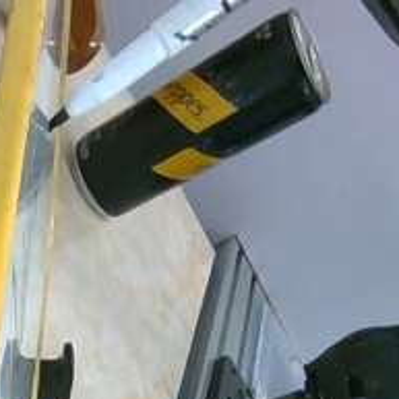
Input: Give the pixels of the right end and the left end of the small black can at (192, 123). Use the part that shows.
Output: (317, 51) and (80, 187)
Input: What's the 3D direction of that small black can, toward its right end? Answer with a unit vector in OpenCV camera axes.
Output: x=0.87, y=-0.41, z=-0.27
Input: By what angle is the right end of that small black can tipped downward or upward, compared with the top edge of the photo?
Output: Up by 30 degrees
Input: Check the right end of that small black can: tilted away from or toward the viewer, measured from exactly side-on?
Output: Toward
